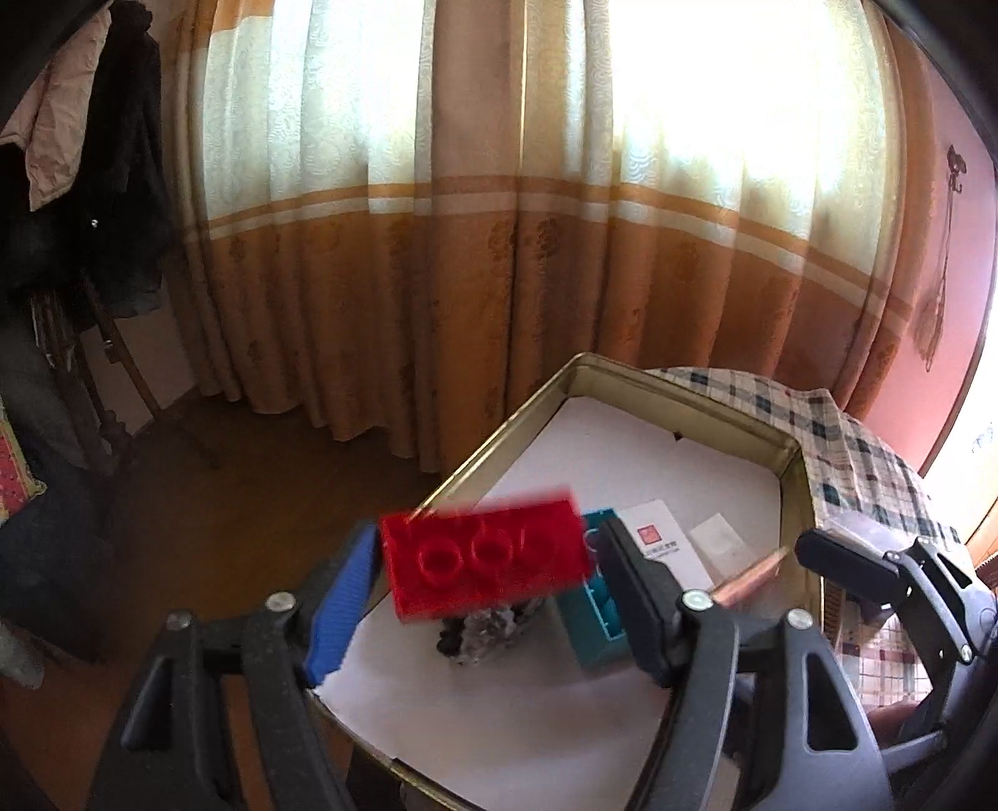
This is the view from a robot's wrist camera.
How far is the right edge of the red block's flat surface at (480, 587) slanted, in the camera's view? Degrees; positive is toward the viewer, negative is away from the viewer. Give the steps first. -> Normal (right, down, forward): [0.07, -0.65, -0.75]
Result: -2
